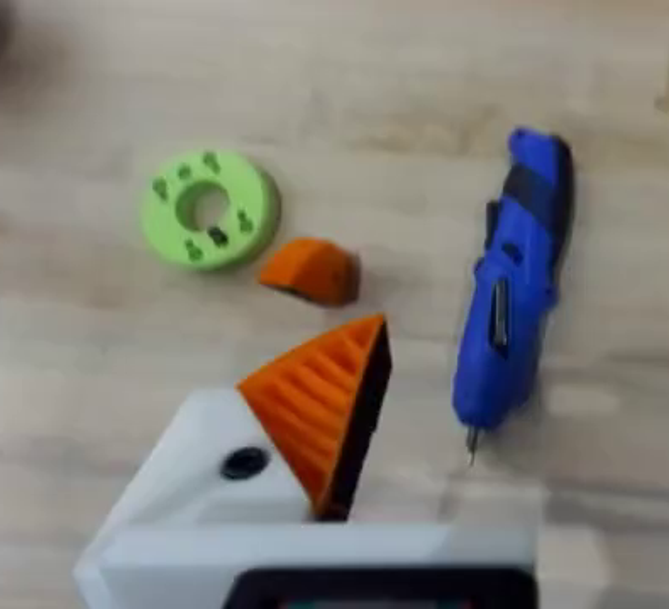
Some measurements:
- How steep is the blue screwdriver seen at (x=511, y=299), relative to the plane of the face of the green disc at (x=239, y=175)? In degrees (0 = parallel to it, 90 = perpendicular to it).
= 2 deg.
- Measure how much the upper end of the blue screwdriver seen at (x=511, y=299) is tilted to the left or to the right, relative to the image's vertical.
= 13 deg to the right.
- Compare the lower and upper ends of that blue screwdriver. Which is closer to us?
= The lower end.
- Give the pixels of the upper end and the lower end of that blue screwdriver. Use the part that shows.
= (x=548, y=134) and (x=472, y=465)
